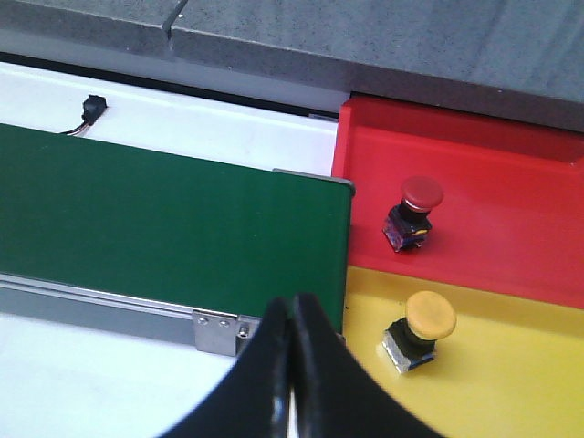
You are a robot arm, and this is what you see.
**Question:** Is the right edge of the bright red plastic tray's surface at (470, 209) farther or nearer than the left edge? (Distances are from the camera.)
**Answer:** Farther.

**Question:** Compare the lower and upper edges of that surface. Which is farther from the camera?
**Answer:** Upper.

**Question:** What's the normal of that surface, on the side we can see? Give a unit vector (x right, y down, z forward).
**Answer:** [0.10, -0.61, -0.78]

